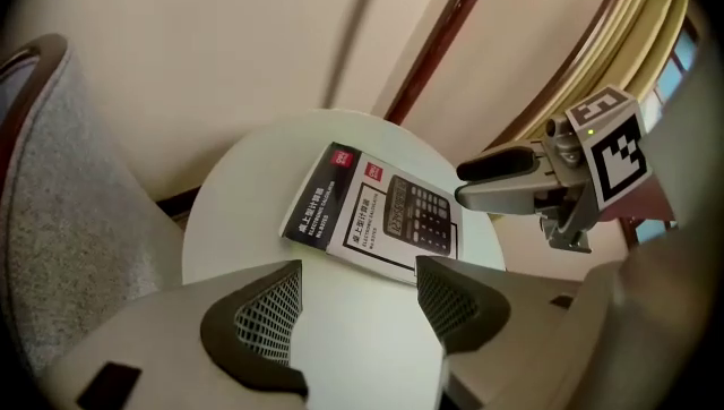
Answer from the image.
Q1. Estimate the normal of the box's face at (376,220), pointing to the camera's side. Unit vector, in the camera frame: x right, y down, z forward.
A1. (0.31, -0.41, -0.86)

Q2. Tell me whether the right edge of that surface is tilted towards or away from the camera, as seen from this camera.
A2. Away from the camera.

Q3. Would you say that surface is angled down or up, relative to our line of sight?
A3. Up.

